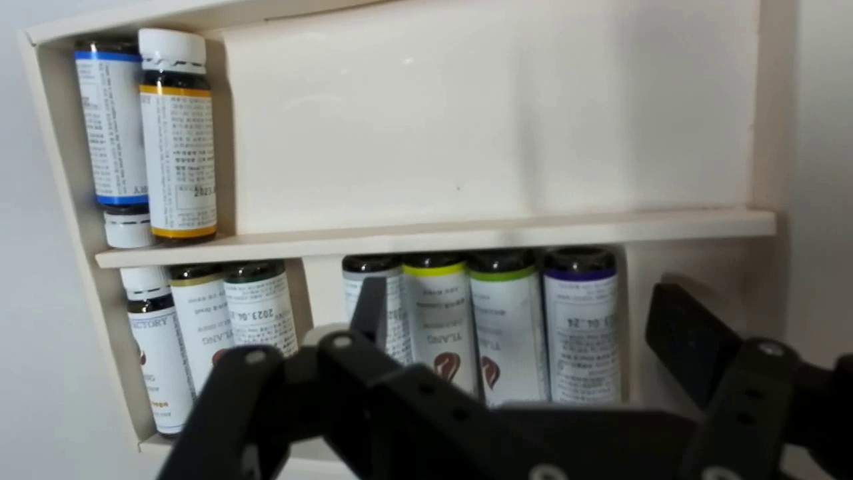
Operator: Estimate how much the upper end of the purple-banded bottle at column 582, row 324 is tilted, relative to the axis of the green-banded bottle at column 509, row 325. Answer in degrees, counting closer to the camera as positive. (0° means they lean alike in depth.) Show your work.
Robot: Ends: upper column 578, row 247; lower column 586, row 405
Axis, lower to upper (right, down, forward): (-0.10, -0.98, -0.16)
Other ends: upper column 500, row 250; lower column 518, row 403
Other axis, lower to upper: (-0.14, -0.98, -0.16)
Result: -1
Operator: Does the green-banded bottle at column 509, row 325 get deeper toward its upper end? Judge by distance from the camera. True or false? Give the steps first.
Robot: Ends: upper column 500, row 250; lower column 518, row 403
Axis, lower to upper (right, down, forward): (-0.14, -0.98, -0.16)
Result: false
